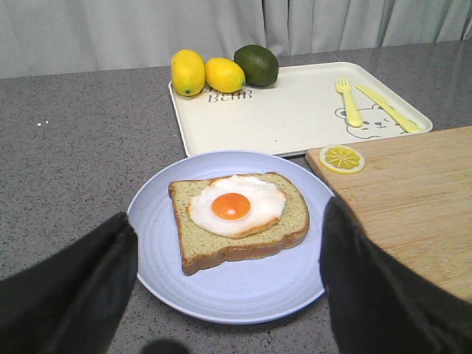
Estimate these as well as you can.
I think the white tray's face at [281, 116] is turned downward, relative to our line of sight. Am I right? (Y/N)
N
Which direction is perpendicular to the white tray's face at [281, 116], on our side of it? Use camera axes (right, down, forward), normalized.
x=0.02, y=-0.76, z=-0.65
